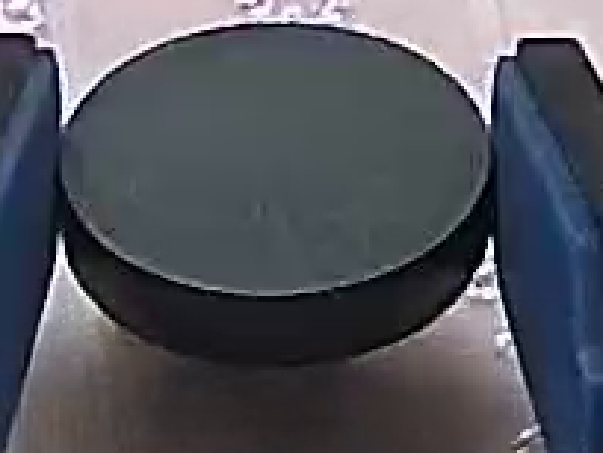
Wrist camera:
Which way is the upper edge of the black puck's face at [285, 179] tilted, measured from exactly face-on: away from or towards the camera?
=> away from the camera
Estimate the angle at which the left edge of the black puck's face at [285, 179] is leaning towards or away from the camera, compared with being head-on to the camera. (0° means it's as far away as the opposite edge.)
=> 0°
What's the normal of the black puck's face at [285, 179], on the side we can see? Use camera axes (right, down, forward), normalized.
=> x=0.00, y=-0.66, z=-0.75
